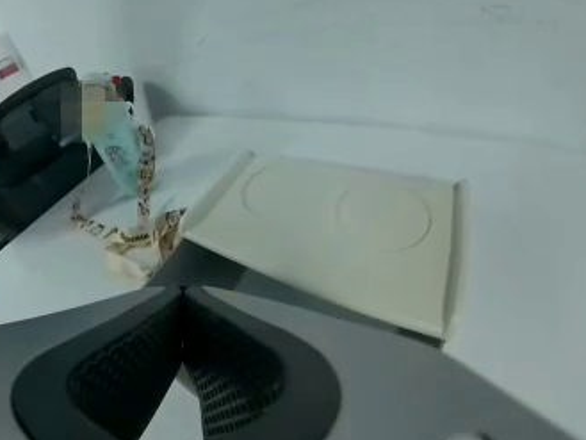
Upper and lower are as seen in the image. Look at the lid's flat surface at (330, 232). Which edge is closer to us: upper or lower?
The lower edge
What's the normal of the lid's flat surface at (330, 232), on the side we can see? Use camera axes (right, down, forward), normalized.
[-0.11, -0.62, -0.78]
